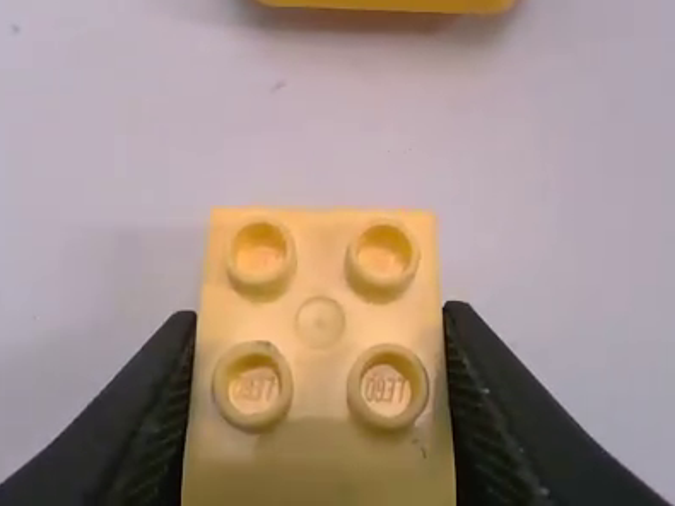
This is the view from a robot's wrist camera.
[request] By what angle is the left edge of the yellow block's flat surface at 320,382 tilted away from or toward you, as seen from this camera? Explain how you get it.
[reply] Normal (right, down, forward): x=0.06, y=-0.33, z=-0.94
Result: 2 degrees toward me
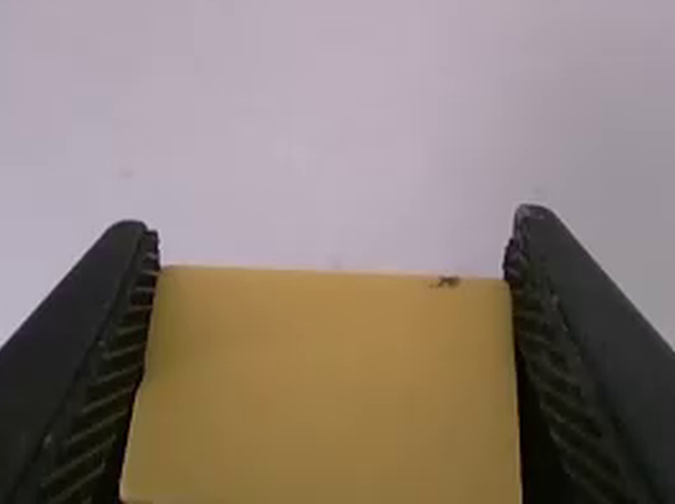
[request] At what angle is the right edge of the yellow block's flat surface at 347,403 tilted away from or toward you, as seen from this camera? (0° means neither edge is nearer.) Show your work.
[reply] Normal (right, down, forward): x=-0.03, y=-0.37, z=-0.93
Result: 1 degree toward me
